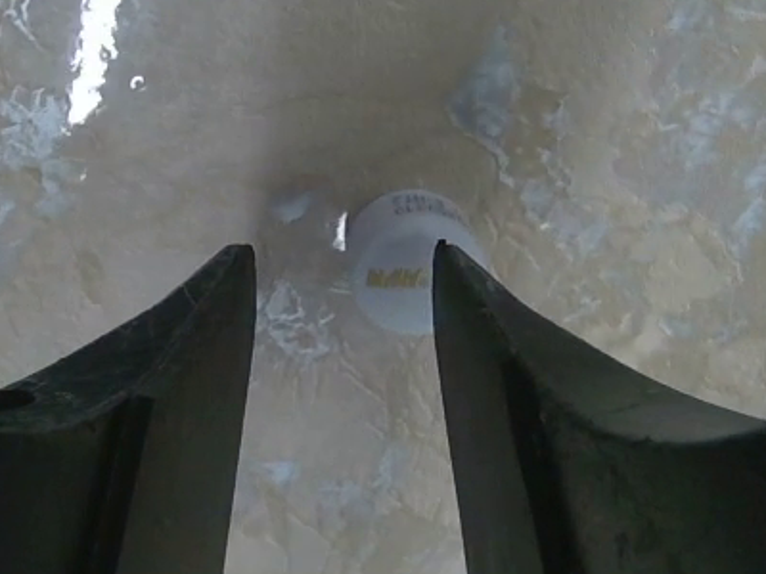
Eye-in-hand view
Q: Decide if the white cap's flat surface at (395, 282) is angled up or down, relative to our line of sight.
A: down
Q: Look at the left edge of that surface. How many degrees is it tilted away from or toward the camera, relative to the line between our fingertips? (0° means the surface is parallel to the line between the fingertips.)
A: 1 degree toward
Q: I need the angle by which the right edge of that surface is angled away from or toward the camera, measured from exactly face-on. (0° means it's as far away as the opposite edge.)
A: 5 degrees away
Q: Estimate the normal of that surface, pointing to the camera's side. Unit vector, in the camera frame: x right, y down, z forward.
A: [0.06, 0.51, -0.86]
